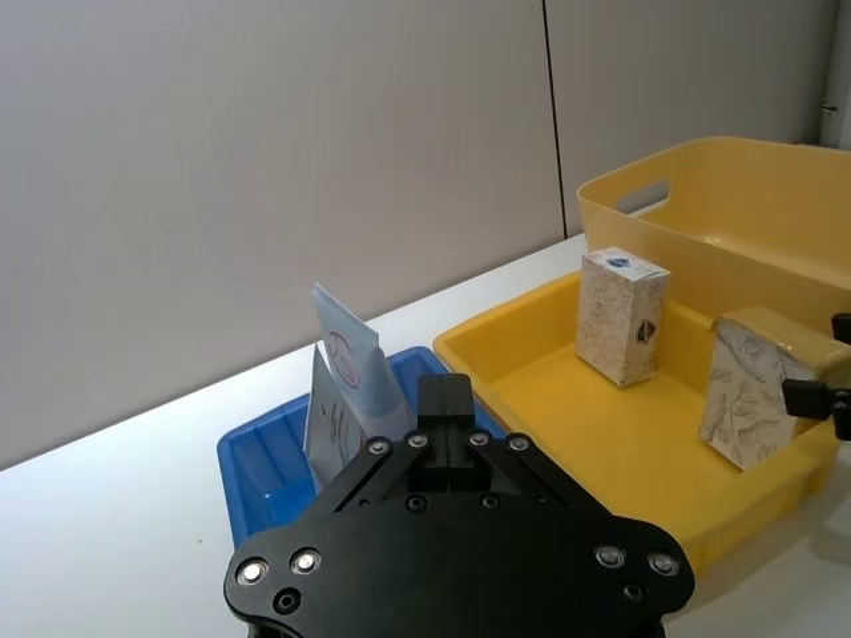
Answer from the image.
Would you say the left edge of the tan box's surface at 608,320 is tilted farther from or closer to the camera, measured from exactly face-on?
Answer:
Farther from the camera
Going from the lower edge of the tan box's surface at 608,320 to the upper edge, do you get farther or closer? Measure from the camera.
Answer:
Closer
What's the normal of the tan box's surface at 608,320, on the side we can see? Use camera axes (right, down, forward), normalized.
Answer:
[-0.91, 0.28, -0.32]
